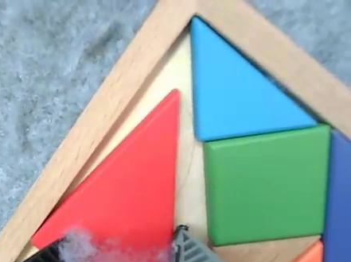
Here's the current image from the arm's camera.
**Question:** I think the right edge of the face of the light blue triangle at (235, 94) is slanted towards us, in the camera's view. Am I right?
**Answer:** No

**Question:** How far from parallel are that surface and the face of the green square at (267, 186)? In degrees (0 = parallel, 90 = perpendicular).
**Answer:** 1°

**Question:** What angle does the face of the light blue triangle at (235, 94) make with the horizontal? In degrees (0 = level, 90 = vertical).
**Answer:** 2°

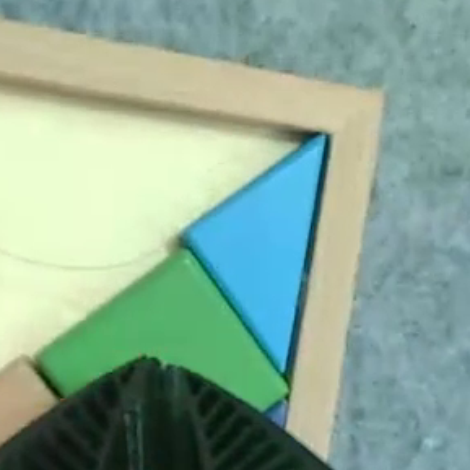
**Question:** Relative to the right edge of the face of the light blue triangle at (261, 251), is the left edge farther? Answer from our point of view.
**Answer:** No

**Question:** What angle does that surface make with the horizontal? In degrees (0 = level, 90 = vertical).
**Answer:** 3°

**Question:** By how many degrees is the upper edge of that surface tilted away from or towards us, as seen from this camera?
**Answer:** 0°

